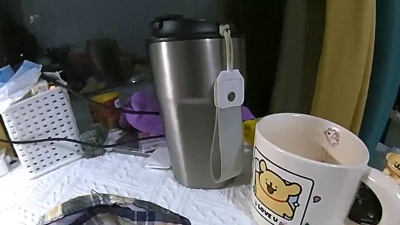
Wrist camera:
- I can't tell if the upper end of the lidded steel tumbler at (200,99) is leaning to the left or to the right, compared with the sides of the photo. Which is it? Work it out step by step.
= Ends: upper (184,12); lower (211,190)
Result: left
